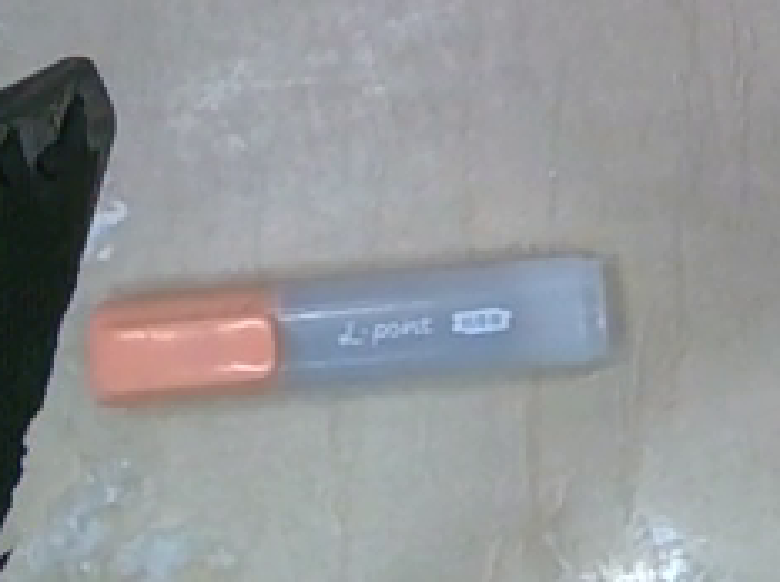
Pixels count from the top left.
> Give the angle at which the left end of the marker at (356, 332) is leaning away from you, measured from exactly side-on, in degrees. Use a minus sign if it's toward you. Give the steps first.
Ends: left (88, 357); right (607, 308)
Axis, right to left (right, down, forward): x=-0.98, y=0.07, z=0.17
Result: 11
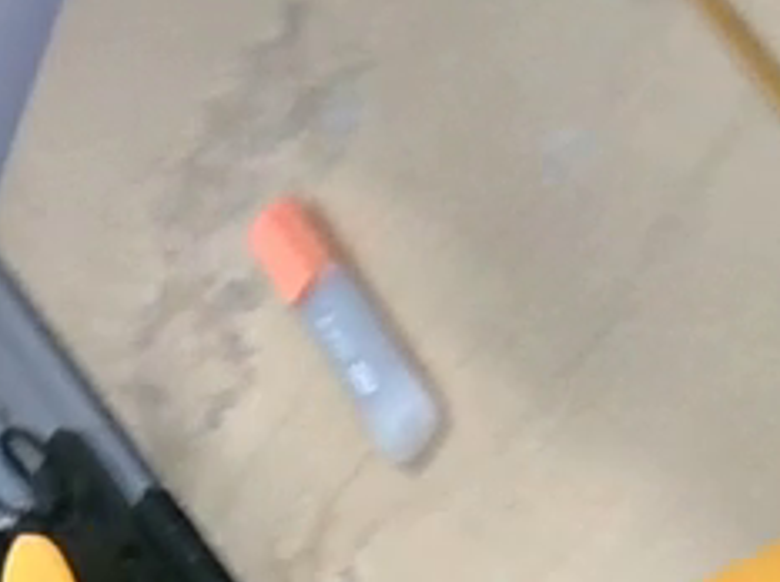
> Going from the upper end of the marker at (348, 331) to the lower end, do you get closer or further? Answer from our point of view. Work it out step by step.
Ends: lower (430, 448); upper (263, 211)
Axis, upper to lower (right, down, forward): x=0.46, y=0.59, z=-0.66
Result: closer
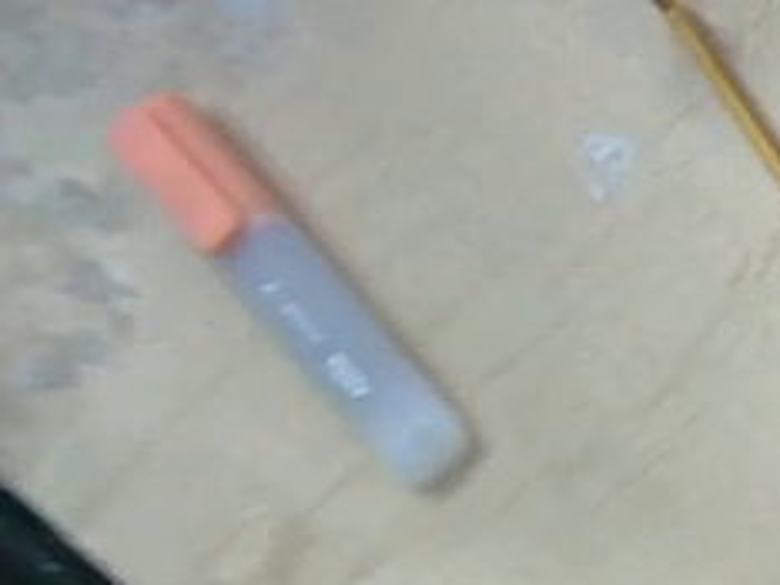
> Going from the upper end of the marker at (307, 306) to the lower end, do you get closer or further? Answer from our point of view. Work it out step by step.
Ends: lower (449, 475); upper (136, 107)
Axis, upper to lower (right, down, forward): x=0.47, y=0.69, z=-0.55
Result: closer
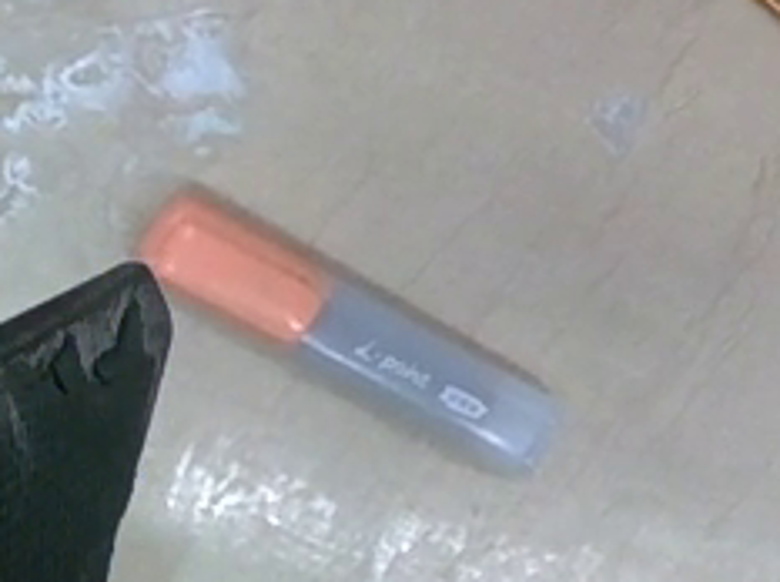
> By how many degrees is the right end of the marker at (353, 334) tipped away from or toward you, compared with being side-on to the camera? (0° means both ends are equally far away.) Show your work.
Ends: right (546, 448); left (155, 217)
Axis, left to right (right, down, forward): x=0.82, y=0.51, z=0.25
Result: away from me by 14 degrees
